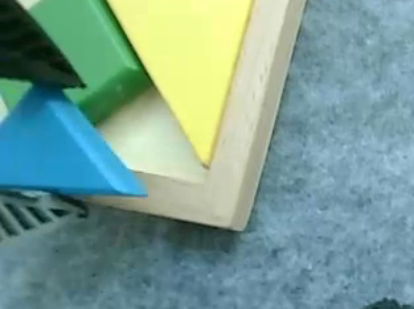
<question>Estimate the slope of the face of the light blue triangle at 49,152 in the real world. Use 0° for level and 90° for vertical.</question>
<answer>2°</answer>
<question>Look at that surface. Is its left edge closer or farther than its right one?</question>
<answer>Farther</answer>
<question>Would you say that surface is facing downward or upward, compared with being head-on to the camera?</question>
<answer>Up</answer>
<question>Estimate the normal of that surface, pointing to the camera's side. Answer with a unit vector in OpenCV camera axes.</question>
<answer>[-0.45, -0.22, -0.87]</answer>
